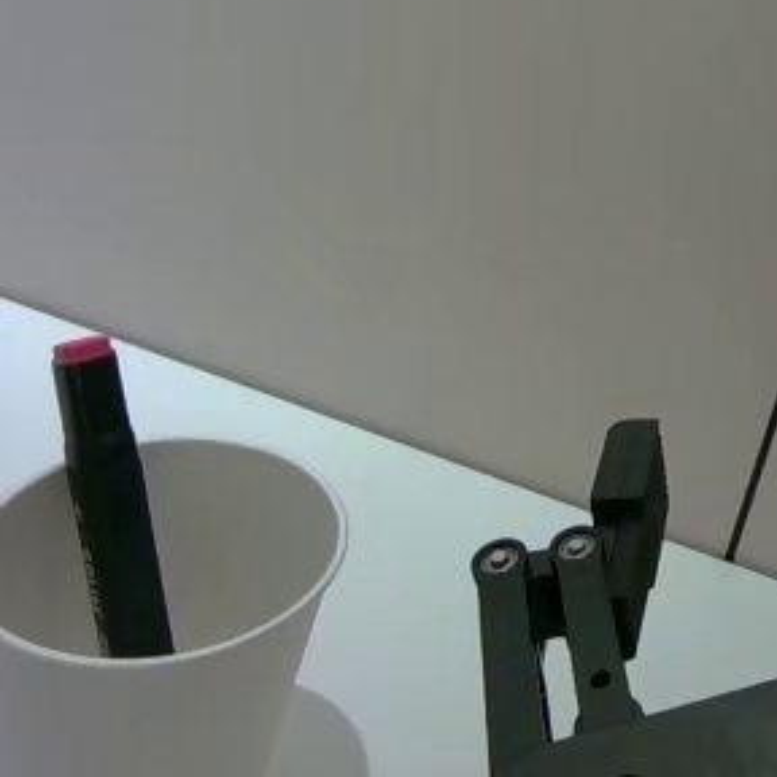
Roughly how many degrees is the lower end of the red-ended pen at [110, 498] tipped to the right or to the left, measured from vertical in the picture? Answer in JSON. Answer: {"direction": "right", "degrees": 11}
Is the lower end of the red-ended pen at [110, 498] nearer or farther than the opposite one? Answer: Farther
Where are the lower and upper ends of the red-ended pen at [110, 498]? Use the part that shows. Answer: [142, 663] and [79, 340]
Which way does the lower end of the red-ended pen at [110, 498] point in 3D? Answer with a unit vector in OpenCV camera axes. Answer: x=0.20, y=0.95, z=0.23
